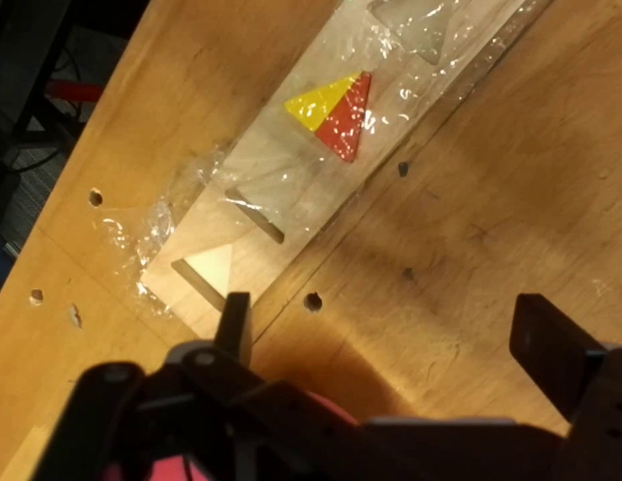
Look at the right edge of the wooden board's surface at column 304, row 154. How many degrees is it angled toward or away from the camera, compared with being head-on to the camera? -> toward by 16 degrees
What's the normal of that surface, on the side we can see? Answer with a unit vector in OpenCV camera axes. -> [-0.27, 0.22, -0.94]
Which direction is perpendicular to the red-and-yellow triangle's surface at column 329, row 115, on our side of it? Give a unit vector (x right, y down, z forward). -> [-0.24, 0.19, -0.95]
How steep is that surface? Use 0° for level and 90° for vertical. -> 3 degrees
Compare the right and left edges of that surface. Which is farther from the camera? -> left
